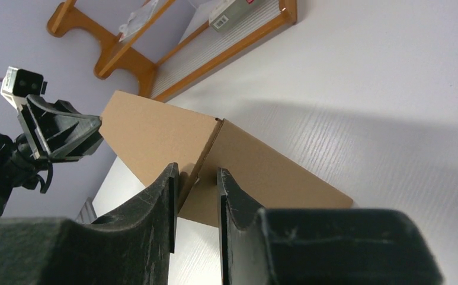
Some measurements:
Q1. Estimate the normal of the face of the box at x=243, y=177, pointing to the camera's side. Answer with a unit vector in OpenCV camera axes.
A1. (0.60, 0.12, -0.79)

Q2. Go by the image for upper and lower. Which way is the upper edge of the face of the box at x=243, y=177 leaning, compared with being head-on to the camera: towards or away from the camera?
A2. Towards the camera

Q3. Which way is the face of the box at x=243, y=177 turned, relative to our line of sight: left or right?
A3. Right

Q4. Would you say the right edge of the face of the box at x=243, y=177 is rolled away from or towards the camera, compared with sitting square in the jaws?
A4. Away from the camera

